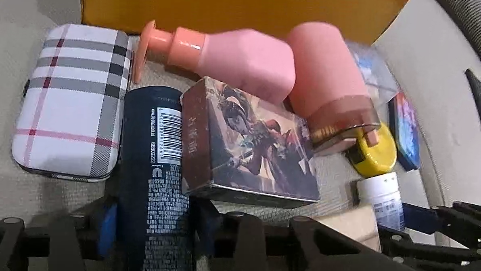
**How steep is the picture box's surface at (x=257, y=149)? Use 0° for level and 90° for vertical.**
22°

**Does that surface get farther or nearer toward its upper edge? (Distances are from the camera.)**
farther

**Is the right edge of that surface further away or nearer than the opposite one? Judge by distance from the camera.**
further away

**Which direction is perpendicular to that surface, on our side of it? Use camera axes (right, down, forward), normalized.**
[0.67, -0.34, -0.65]

